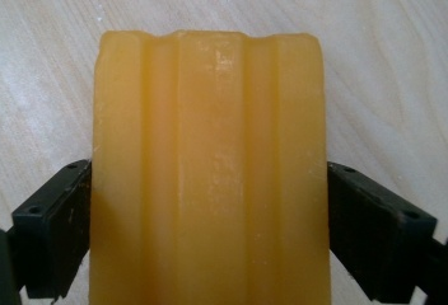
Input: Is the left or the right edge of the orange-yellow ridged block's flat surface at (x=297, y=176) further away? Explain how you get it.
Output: Normal (right, down, forward): [0.16, -0.05, -0.99]
Result: the right edge
